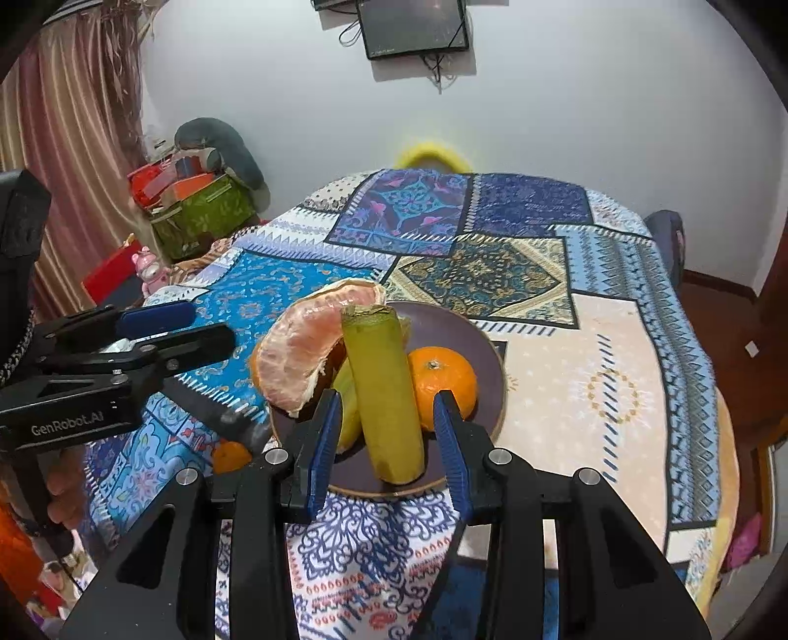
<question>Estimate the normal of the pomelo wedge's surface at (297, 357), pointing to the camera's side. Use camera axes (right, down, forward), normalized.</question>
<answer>(0.18, -0.10, -0.98)</answer>
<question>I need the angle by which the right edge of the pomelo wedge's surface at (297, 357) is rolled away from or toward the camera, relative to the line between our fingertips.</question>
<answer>away from the camera by 8 degrees</answer>
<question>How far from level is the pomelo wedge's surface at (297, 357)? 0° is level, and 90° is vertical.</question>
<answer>43 degrees</answer>
